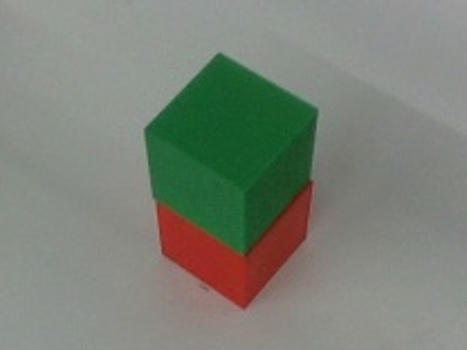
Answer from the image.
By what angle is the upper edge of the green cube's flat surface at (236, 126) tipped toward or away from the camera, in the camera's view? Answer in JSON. {"direction": "away", "degrees": 25}
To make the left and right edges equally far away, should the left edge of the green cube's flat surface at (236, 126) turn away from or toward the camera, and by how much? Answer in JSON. {"turn": "away", "degrees": 3}
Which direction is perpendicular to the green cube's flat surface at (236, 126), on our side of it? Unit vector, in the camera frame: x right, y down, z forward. x=0.05, y=-0.39, z=-0.92
